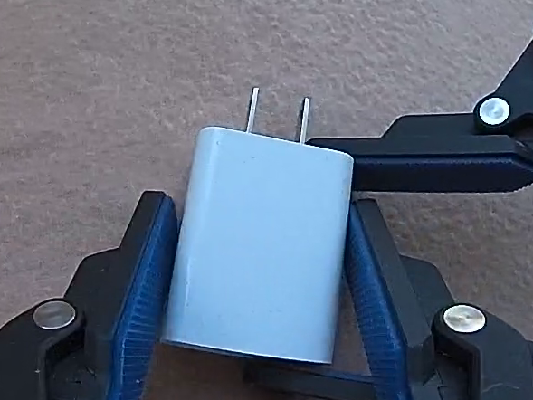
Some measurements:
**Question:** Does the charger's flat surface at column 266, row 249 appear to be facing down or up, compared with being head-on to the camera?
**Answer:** up

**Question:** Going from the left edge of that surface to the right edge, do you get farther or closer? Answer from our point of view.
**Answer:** farther

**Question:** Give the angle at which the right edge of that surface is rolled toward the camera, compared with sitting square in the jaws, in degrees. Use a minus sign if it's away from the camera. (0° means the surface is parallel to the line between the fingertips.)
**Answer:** -7

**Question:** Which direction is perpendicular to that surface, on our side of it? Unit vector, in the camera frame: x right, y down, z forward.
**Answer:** [0.15, -0.28, -0.95]

